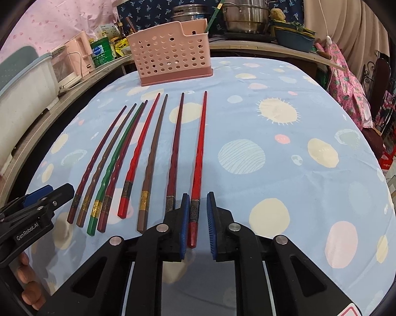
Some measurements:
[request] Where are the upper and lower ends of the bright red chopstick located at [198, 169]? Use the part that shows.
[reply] [205, 91] and [191, 248]
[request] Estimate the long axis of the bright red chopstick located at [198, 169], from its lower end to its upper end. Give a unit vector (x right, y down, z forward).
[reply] [0.08, -0.76, 0.64]
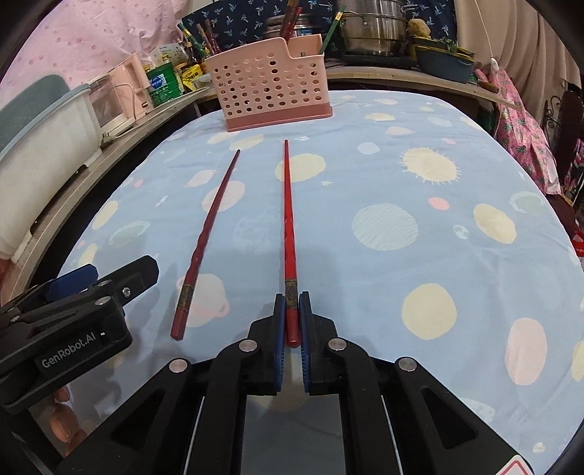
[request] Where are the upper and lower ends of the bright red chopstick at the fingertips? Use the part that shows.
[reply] [286, 139] and [293, 348]
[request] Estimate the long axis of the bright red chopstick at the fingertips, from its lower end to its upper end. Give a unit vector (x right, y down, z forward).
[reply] [-0.03, -0.73, 0.69]
